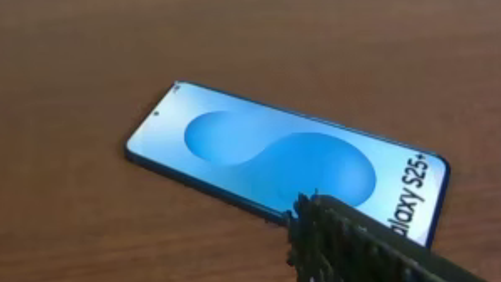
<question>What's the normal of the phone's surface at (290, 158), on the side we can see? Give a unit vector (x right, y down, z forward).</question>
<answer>x=0.00, y=-0.70, z=-0.71</answer>
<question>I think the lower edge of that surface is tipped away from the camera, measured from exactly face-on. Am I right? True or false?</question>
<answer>False.</answer>
